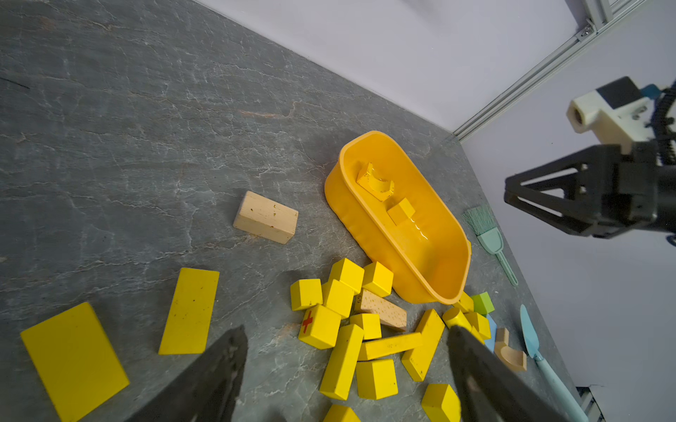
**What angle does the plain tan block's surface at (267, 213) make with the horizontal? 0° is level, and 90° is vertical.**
1 degree

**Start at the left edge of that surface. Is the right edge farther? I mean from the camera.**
yes

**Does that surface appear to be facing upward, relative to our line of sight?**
yes

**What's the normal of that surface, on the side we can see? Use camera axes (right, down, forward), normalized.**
[0.53, -0.43, -0.73]

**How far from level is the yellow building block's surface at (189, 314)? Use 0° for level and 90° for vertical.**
1 degree

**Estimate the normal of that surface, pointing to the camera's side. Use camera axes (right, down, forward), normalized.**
[0.53, -0.43, -0.73]

